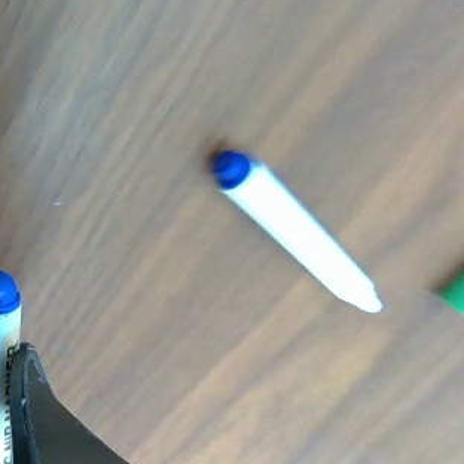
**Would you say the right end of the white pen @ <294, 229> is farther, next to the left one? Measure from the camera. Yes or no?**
Yes.

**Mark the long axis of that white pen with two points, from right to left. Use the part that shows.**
<378, 311> and <217, 154>

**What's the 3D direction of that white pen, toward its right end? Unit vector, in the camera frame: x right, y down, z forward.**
(0.49, 0.45, 0.74)

